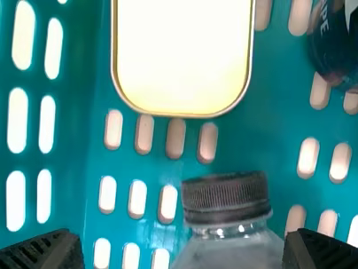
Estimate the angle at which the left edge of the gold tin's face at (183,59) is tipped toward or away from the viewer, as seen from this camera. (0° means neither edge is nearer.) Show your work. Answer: Normal (right, down, forward): x=-0.10, y=-0.03, z=-0.99
Result: away from the viewer by 5°
